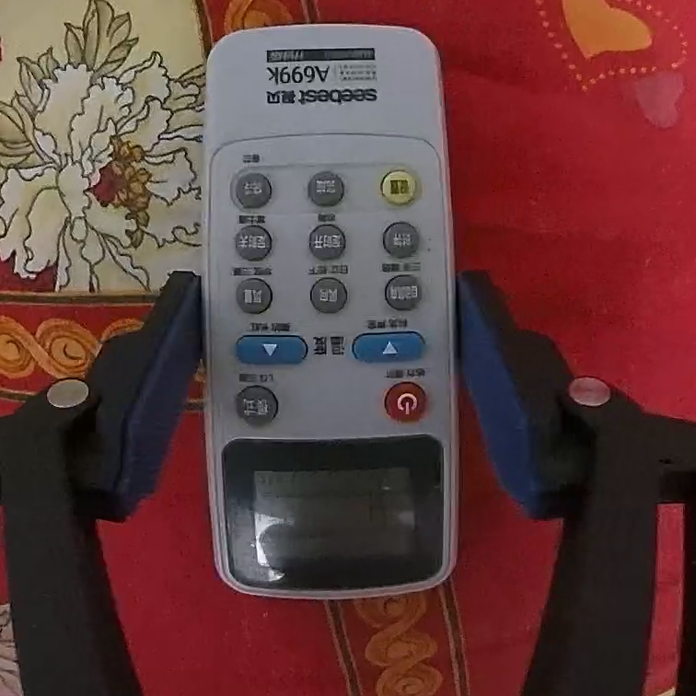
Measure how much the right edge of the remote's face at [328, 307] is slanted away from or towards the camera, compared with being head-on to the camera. 0°
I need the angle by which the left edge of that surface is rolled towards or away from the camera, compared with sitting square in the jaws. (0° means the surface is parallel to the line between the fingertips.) 0°
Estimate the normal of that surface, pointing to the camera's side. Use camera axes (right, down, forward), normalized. [0.03, 0.10, -0.99]
